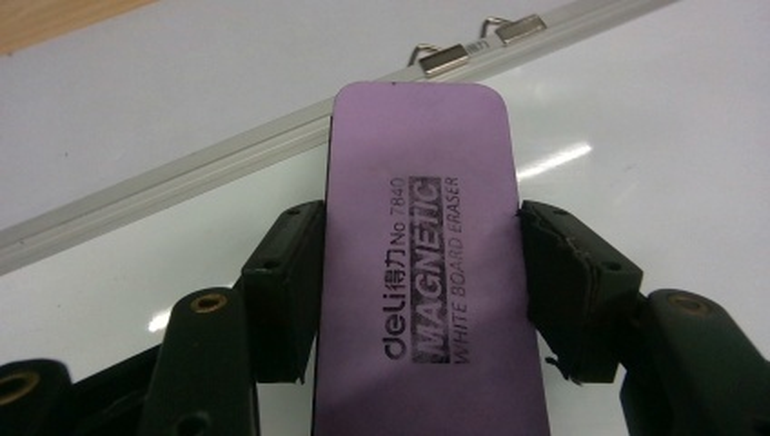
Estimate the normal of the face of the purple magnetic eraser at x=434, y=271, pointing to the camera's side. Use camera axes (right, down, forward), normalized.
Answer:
(0.03, -0.40, -0.92)
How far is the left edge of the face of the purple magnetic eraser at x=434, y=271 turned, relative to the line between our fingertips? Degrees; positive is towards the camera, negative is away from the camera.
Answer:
2
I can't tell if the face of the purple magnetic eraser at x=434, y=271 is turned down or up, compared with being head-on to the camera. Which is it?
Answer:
Up.
